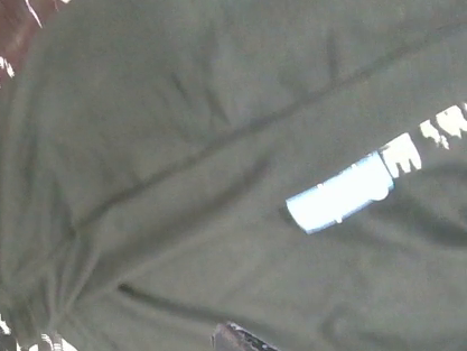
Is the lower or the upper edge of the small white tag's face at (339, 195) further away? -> The lower edge.
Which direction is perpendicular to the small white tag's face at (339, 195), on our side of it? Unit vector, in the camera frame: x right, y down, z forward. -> x=-0.02, y=0.19, z=-0.98
